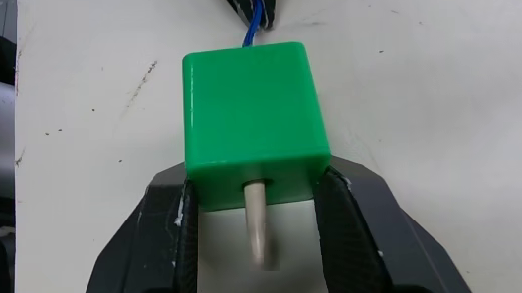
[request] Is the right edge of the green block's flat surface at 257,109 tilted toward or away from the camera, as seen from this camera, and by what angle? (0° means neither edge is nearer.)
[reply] 0°
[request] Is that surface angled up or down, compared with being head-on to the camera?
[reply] up
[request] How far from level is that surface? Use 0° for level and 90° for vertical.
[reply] 3°
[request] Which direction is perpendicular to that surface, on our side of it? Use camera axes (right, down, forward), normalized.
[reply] (0.01, -0.43, -0.90)
